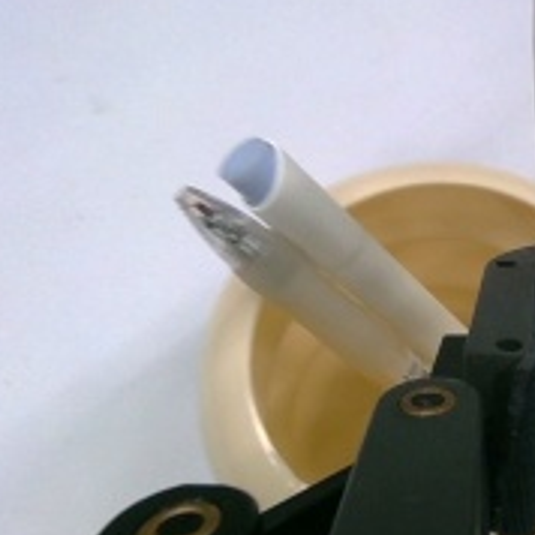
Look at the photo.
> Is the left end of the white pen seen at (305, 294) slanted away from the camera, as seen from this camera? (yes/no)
No.
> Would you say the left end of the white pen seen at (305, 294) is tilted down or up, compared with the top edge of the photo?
Up.
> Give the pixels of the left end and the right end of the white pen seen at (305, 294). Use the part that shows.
(180, 192) and (416, 385)
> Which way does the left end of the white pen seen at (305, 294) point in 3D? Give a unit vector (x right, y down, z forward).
[-0.66, -0.59, -0.46]
